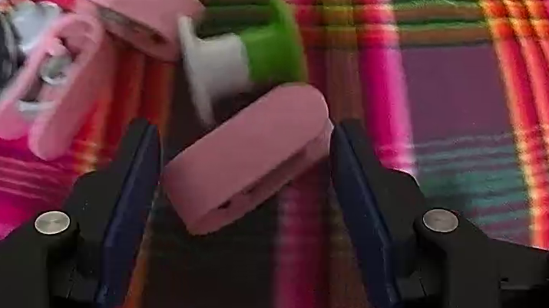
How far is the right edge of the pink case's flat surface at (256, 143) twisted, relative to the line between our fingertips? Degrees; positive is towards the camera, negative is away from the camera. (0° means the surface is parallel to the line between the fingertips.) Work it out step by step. Normal (right, down, forward): x=-0.03, y=-0.16, z=-0.99
Line between the fingertips: x=1.00, y=-0.01, z=0.07
Result: 6
